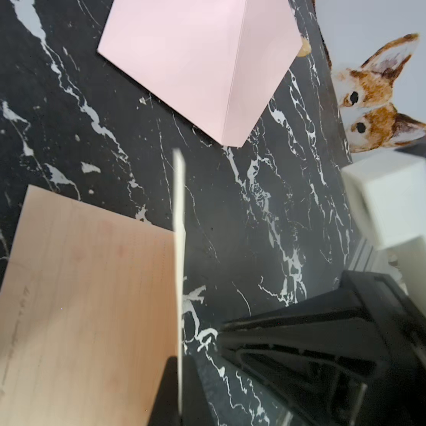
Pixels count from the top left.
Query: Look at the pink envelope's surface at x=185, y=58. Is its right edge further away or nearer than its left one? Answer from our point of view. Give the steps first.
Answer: Normal (right, down, forward): (0.70, -0.09, -0.70)
Result: further away
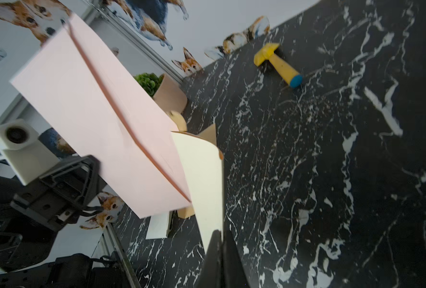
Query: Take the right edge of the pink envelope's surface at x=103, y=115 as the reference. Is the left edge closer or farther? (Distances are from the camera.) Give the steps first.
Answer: Normal (right, down, forward): (-0.20, 0.45, -0.87)
Result: farther
